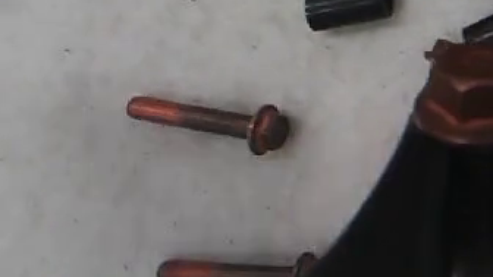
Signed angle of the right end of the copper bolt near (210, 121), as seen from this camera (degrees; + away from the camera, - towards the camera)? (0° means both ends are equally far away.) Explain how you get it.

Ends: right (288, 134); left (126, 106)
Axis, left to right (right, down, forward): x=0.85, y=0.19, z=-0.49
Result: -32

